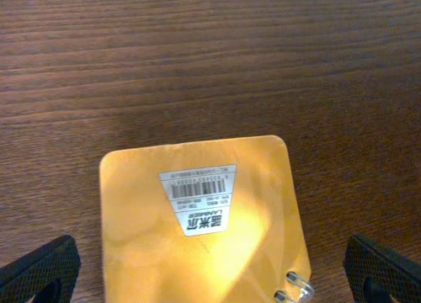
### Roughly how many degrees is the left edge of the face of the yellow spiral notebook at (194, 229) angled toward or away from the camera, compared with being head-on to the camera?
Toward by 1°

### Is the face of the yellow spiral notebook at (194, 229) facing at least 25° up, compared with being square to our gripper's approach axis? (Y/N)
Y

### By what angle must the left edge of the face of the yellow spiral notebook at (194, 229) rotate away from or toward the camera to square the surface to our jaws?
Turn it away from the camera by 5°

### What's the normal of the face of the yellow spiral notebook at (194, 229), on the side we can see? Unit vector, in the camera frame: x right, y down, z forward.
x=0.08, y=-0.23, z=-0.97

